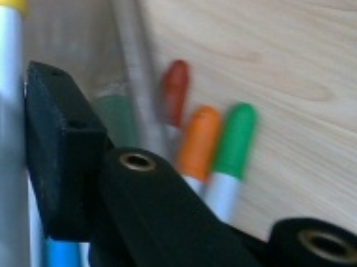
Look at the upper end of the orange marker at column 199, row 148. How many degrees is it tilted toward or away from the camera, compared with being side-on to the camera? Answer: away by 18 deg
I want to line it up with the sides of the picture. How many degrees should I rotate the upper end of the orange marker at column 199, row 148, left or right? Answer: turn it left by 13 deg
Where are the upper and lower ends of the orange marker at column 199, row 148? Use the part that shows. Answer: column 208, row 107 and column 189, row 189
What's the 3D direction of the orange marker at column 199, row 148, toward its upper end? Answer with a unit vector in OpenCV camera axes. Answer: (0.23, -0.92, 0.32)
